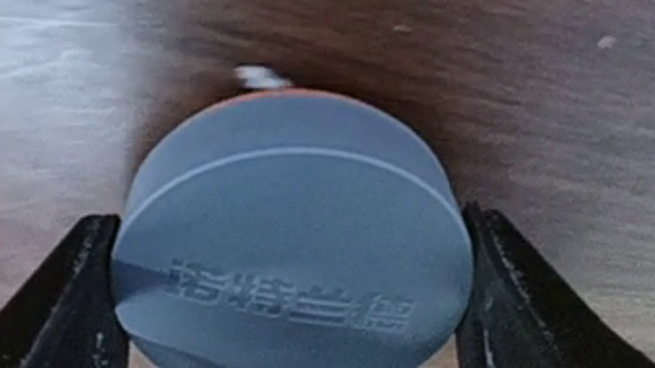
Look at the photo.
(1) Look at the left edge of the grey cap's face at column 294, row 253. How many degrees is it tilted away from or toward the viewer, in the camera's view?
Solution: 2° toward
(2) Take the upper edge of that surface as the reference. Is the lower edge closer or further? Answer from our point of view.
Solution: further
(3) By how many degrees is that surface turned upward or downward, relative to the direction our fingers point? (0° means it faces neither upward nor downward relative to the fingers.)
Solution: 18° up
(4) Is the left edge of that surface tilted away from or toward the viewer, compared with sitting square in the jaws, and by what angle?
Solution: 1° toward
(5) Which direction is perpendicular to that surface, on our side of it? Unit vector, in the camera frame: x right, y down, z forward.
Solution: (0.08, 0.51, -0.86)
